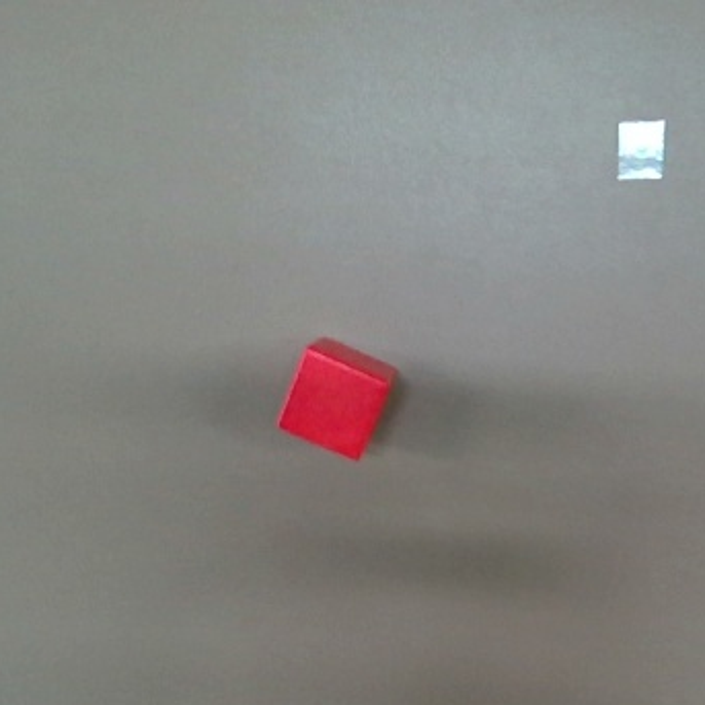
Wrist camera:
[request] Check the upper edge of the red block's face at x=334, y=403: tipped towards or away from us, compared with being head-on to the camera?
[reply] Towards.
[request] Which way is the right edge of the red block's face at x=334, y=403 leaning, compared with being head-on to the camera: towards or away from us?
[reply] Towards.
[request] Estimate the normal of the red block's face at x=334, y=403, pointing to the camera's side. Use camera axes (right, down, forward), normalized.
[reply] (-0.17, 0.11, -0.98)
